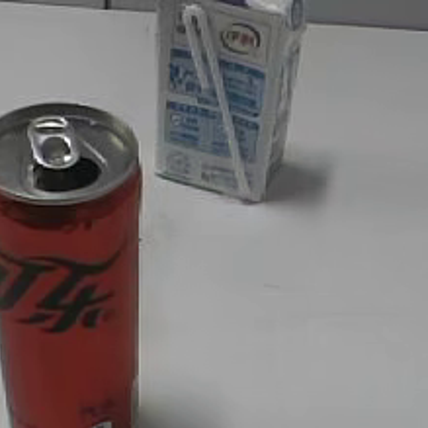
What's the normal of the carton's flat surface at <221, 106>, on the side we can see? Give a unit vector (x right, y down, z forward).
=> (-0.38, 0.57, -0.73)
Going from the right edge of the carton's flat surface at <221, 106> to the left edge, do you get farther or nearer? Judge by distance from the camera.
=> Farther
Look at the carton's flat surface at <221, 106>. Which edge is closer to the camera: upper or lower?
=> Upper
